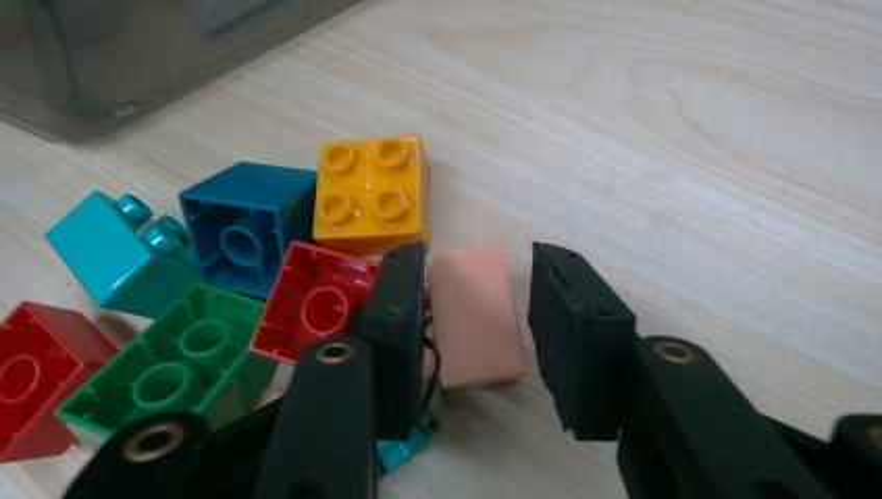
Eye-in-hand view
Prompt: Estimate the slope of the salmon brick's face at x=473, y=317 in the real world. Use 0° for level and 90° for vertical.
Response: 4 degrees.

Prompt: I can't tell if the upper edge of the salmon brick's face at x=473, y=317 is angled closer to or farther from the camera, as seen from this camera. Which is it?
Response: Farther.

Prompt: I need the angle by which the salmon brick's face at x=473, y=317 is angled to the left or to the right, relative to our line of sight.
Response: 3 degrees left.

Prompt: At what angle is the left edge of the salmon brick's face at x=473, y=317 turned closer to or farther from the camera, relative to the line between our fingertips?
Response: 7 degrees farther.

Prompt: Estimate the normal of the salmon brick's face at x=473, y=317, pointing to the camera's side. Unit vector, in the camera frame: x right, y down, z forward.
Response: x=-0.12, y=-0.38, z=-0.92

